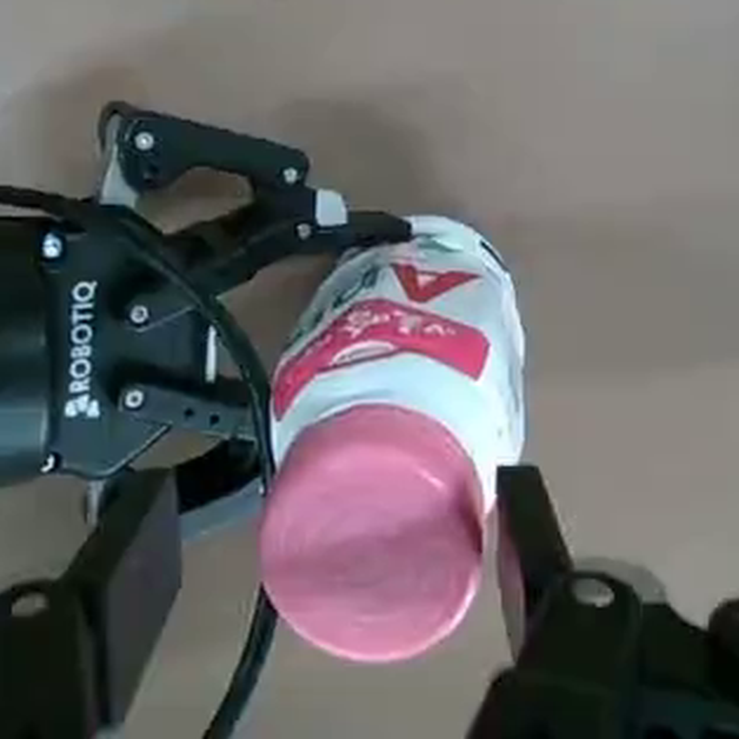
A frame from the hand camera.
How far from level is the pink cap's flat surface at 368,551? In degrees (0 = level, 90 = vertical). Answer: 9°
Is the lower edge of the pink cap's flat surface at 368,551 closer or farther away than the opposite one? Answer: Farther away
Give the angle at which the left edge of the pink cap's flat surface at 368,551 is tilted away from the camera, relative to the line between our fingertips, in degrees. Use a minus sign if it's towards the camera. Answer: -3
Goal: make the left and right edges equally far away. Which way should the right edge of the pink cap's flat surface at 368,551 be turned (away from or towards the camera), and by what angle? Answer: Turn it towards the camera by 1°
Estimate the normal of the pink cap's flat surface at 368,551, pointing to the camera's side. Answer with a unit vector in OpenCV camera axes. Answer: (0.02, 0.22, -0.98)
